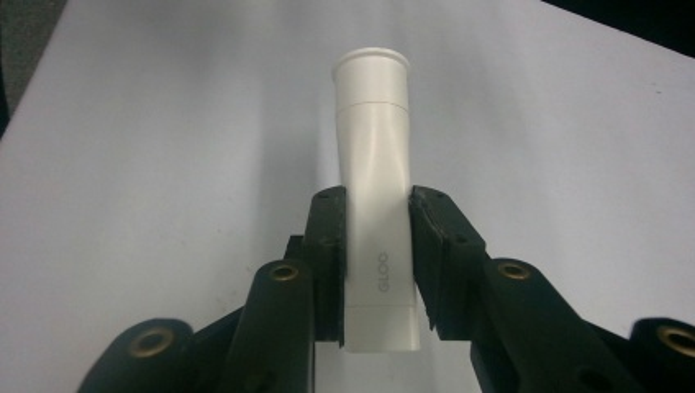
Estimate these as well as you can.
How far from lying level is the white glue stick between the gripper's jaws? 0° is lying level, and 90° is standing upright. 8°.
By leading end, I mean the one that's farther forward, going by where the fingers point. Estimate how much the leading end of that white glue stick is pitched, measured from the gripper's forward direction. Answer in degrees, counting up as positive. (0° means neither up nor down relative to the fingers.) 56
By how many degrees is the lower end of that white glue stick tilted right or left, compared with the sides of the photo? Right by 3°.
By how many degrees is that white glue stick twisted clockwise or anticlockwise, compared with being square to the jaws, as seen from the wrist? Anticlockwise by 2°.
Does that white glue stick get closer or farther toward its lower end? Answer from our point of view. Closer.
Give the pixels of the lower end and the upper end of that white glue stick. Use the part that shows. x=382, y=351 and x=368, y=48
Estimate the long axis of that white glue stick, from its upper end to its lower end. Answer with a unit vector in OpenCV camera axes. x=0.02, y=0.96, z=-0.28
